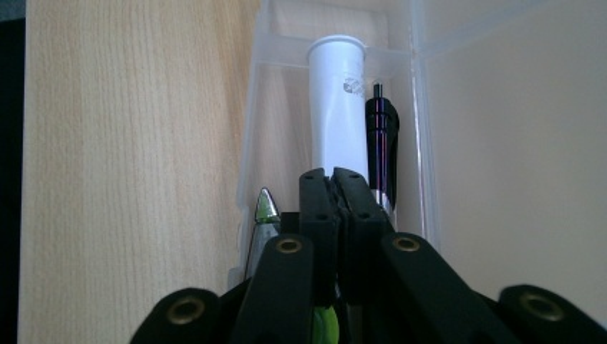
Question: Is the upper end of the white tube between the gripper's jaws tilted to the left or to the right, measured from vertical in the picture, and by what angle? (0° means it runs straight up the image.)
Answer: Left by 2°.

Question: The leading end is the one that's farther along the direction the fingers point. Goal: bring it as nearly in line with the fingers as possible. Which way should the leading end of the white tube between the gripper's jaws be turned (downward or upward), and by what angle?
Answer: Turn it down by 64°.

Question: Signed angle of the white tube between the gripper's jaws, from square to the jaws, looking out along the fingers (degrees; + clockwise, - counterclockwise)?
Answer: -2

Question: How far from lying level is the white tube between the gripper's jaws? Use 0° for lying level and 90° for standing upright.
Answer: 8°.

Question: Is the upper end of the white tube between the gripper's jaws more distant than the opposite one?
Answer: Yes.

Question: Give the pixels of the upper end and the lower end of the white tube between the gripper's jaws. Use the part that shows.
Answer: (335, 35) and (341, 181)

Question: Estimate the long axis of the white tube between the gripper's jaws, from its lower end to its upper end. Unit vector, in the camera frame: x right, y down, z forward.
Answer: [-0.02, -0.99, 0.14]

